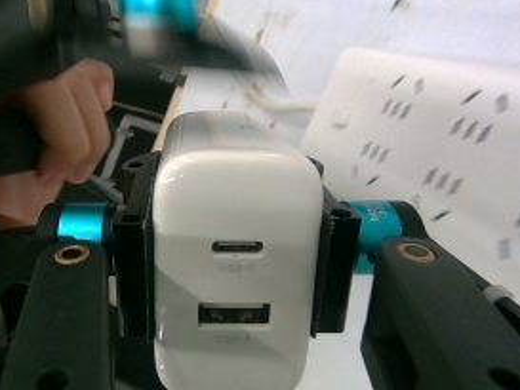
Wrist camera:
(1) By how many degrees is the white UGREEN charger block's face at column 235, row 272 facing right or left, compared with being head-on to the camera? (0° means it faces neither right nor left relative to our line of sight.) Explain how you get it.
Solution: Normal (right, down, forward): (0.20, 0.28, -0.94)
Result: right by 9°
